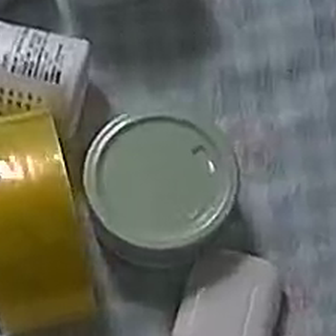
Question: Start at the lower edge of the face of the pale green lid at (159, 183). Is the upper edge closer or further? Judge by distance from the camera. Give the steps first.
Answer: Normal (right, down, forward): (0.05, -0.33, -0.94)
Result: further

